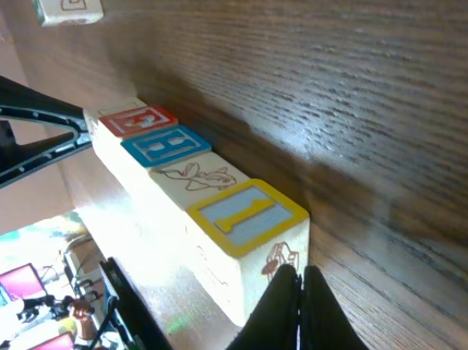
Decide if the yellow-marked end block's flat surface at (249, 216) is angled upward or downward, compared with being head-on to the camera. up
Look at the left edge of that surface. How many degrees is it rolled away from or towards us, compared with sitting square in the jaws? 0°
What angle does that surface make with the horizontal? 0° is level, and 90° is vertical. 88°
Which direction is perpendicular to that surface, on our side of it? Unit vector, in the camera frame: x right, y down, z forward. x=-0.08, y=-0.83, z=-0.55
